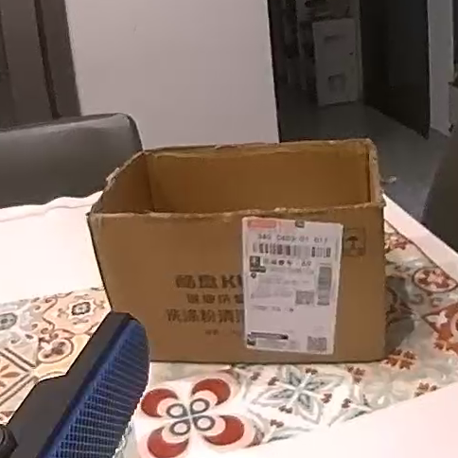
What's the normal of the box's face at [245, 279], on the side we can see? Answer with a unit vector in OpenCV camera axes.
(-0.18, 0.48, -0.86)
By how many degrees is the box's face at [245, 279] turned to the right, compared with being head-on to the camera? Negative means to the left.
-11
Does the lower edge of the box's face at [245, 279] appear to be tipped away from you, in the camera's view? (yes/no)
Yes.
